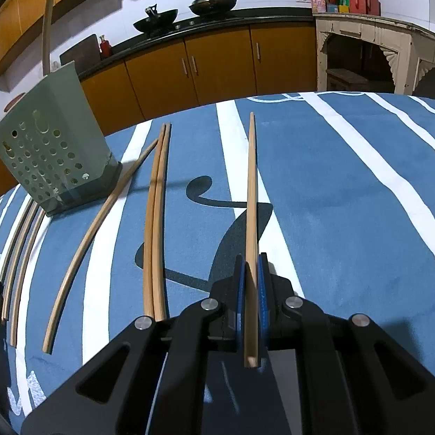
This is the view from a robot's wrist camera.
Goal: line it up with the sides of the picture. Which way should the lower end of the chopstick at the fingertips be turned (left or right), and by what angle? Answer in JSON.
{"turn": "none", "degrees": 0}

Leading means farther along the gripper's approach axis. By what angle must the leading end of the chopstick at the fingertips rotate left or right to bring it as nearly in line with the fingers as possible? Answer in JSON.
{"turn": "none", "degrees": 0}

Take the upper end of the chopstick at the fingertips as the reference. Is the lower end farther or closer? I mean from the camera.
closer

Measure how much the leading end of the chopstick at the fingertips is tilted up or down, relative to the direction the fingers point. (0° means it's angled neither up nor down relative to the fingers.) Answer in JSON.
{"direction": "up", "degrees": 33}

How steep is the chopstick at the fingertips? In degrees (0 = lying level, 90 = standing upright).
2 deg

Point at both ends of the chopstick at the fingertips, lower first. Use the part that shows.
(251,367) and (252,112)

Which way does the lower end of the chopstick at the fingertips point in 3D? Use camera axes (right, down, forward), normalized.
[-0.11, 0.77, -0.63]

